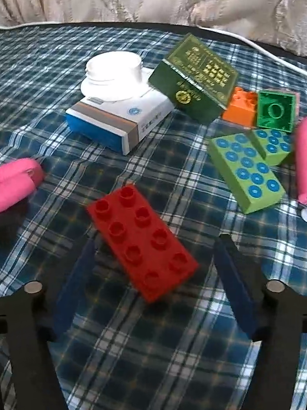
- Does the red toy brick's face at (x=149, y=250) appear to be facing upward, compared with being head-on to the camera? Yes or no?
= Yes.
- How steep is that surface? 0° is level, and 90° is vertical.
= 3°.
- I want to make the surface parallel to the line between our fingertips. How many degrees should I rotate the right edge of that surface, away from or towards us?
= Turn it 2° away from us.
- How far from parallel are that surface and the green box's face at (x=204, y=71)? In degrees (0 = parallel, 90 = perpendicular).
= 31°.
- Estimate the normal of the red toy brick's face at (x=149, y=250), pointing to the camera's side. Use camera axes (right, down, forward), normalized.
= [-0.04, -0.49, -0.87]
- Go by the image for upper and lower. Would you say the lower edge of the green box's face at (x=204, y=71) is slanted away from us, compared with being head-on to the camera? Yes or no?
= No.
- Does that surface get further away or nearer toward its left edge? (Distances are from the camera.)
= Nearer.
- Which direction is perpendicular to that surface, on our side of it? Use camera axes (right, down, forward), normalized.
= [0.41, -0.21, -0.89]
